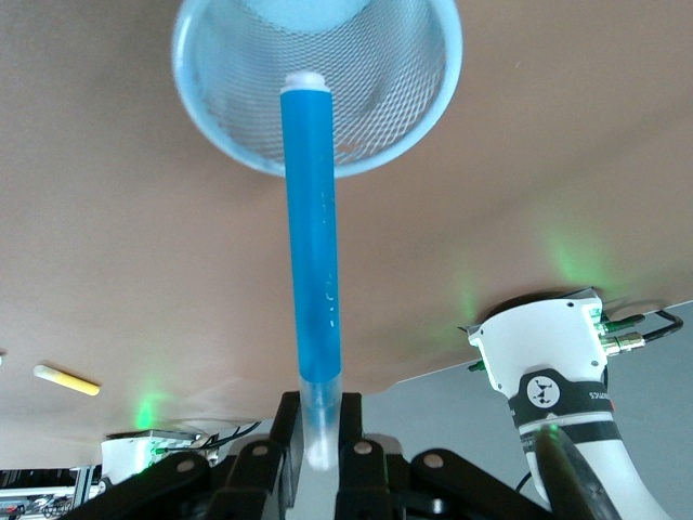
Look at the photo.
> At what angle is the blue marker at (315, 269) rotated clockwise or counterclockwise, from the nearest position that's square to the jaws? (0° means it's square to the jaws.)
1 deg CCW
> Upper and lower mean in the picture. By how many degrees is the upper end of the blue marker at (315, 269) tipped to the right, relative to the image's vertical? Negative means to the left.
-4
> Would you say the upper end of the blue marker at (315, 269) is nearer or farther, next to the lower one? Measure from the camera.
nearer
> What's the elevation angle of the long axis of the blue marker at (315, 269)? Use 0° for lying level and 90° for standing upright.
39 deg
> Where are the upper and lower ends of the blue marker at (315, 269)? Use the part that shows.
(302, 72) and (328, 469)
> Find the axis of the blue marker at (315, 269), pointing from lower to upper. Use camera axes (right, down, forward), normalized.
(-0.03, -0.94, -0.35)
